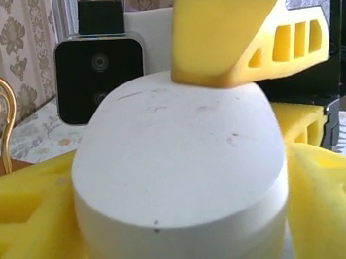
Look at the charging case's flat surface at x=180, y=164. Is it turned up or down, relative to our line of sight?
Up.
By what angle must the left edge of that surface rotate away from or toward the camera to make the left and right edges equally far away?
Turn it toward the camera by 4°.
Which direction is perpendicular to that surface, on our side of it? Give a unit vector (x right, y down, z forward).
x=-0.06, y=-0.81, z=-0.58
